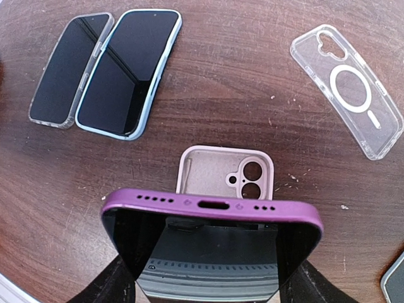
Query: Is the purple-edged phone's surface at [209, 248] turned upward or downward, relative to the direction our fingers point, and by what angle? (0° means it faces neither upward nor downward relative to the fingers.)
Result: Downward by 8°.
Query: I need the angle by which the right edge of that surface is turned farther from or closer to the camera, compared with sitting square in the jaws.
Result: Closer to the camera by 4°.
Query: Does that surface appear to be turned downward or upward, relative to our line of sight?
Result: Downward.
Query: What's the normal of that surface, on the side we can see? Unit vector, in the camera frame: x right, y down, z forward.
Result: x=-0.08, y=0.53, z=-0.85
